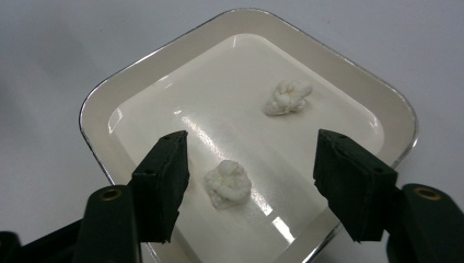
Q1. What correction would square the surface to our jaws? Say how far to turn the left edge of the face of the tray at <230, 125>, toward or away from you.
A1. turn it 5 degrees toward me

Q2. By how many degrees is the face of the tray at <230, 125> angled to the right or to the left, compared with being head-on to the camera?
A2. 5 degrees to the left

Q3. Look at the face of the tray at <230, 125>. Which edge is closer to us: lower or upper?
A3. the lower edge

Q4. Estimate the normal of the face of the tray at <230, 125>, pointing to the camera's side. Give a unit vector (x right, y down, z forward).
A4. (-0.07, -0.51, -0.86)

